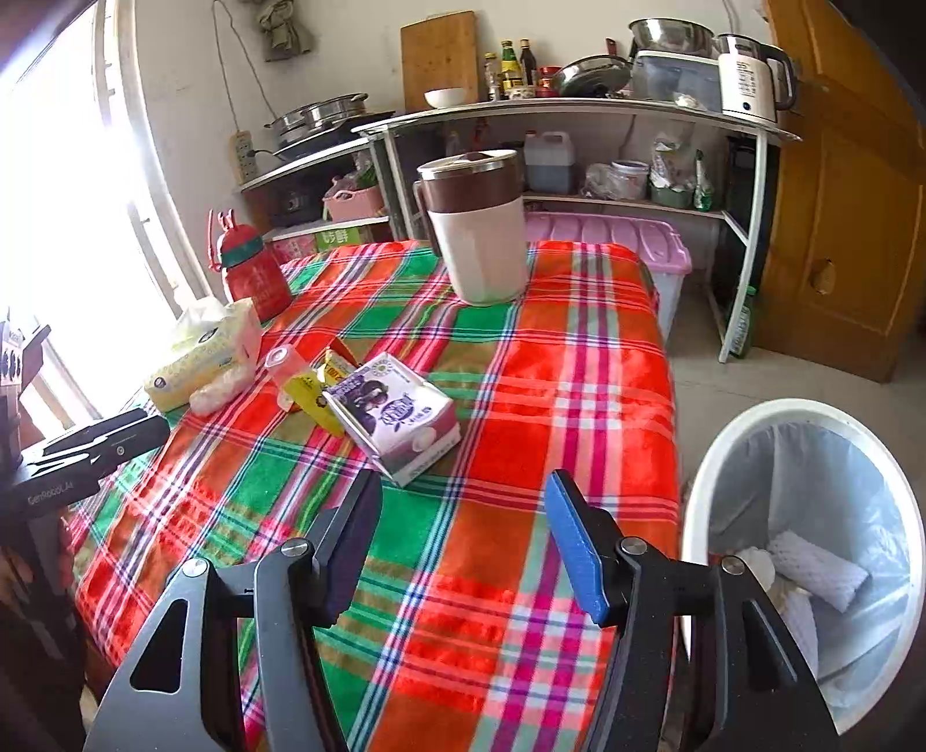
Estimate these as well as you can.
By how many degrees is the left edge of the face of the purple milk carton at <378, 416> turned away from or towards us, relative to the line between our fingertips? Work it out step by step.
Normal (right, down, forward): x=-0.10, y=-0.76, z=-0.64
Line between the fingertips: x=1.00, y=0.00, z=0.01
Result: 6 degrees away
